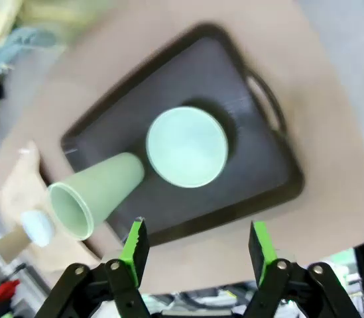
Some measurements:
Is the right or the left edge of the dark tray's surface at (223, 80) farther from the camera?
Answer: left
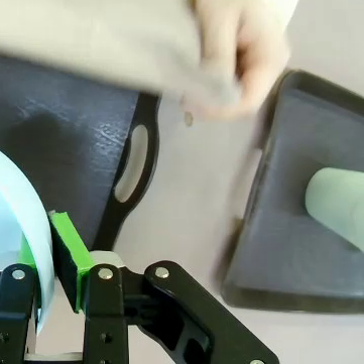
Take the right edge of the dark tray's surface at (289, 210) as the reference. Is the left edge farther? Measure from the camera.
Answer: no
